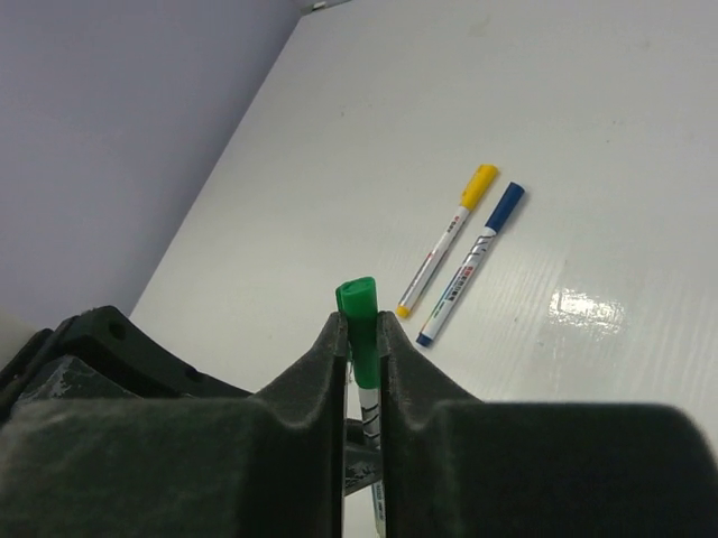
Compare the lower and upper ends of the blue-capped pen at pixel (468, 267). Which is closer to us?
Lower.
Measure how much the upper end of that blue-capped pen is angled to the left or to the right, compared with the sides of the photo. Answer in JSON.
{"direction": "right", "degrees": 31}
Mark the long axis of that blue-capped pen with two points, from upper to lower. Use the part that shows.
(518, 185) and (420, 345)
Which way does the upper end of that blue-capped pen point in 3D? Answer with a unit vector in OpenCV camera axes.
x=0.54, y=-0.84, z=0.07
